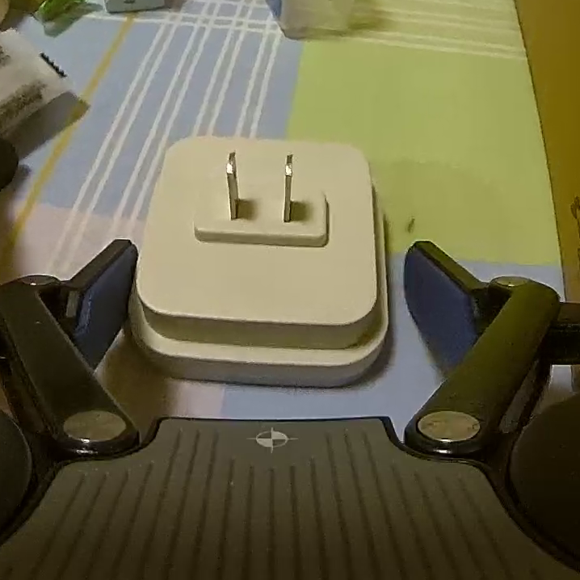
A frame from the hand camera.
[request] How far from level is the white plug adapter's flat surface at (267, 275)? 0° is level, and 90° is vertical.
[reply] 2 deg
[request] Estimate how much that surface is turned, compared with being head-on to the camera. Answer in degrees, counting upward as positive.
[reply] 30
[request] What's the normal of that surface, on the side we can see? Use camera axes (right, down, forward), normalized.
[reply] (0.02, -0.48, -0.88)
